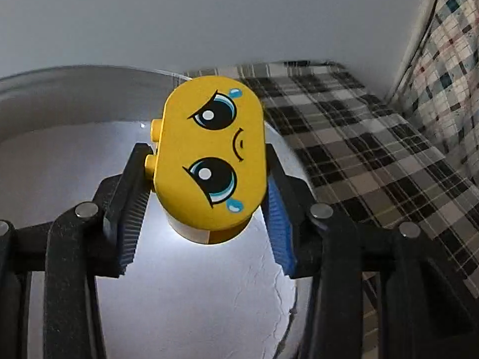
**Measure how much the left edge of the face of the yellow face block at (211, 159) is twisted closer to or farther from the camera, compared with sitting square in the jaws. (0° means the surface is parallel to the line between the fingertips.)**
Closer by 2°.

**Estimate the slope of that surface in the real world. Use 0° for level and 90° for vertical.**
23°.

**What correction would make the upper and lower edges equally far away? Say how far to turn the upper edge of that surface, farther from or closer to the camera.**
Turn it closer to the camera by 24°.

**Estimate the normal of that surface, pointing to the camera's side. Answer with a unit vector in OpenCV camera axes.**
x=0.15, y=-0.35, z=-0.92

